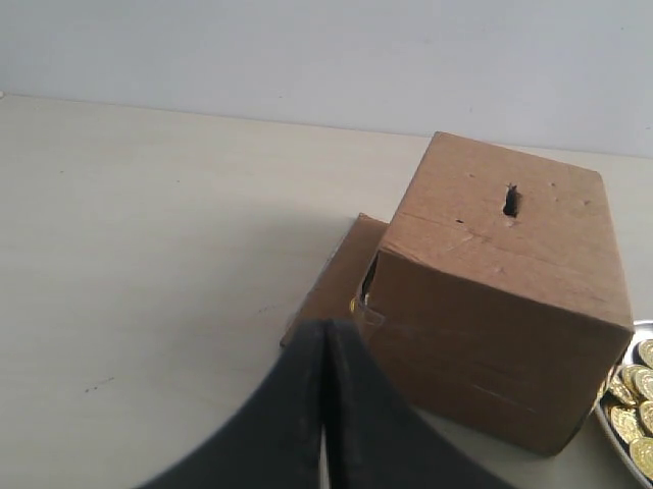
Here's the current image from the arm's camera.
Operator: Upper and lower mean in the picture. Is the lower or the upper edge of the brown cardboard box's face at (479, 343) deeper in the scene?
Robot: lower
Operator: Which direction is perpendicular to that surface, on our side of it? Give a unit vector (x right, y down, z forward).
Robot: (-0.33, 0.50, -0.80)
